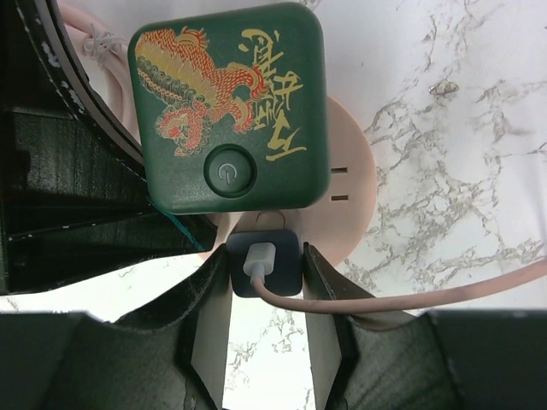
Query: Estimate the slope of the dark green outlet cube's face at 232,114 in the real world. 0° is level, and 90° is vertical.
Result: 0°.
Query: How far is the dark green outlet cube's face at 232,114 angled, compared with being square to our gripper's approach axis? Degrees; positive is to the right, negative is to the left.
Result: -9
